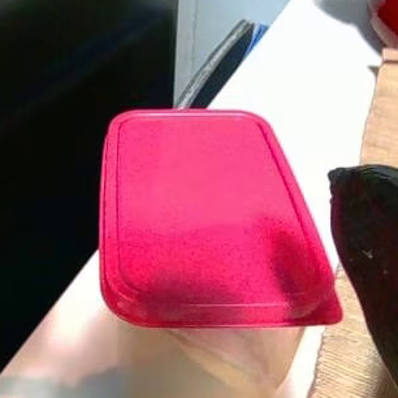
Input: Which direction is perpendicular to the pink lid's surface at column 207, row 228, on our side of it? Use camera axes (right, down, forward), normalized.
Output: [0.07, -0.74, -0.67]
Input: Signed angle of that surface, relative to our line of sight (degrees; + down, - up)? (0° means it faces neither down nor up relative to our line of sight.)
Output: -45
